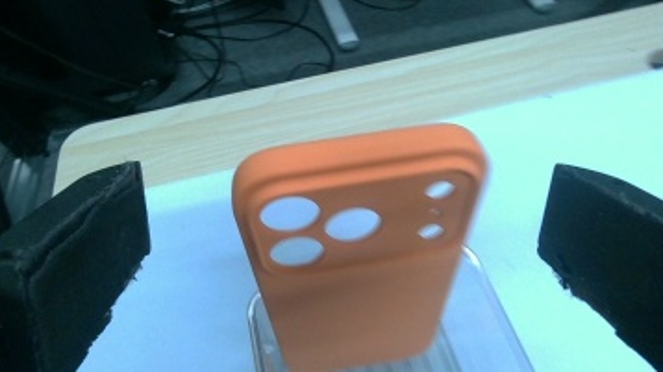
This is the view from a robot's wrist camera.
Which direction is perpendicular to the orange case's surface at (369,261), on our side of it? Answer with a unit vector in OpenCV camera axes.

[0.16, 0.74, -0.66]

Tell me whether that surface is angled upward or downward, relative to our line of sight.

Downward

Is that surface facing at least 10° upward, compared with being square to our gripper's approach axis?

No

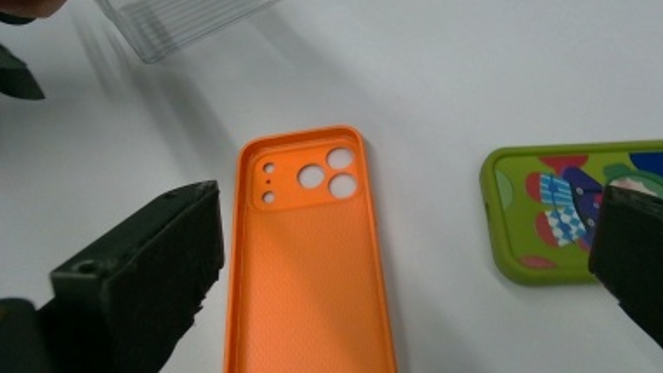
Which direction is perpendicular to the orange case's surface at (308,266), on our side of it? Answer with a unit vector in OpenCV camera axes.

[-0.18, -0.50, -0.85]

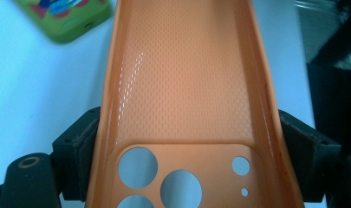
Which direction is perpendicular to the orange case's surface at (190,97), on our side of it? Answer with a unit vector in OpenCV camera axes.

[0.05, -0.40, -0.91]

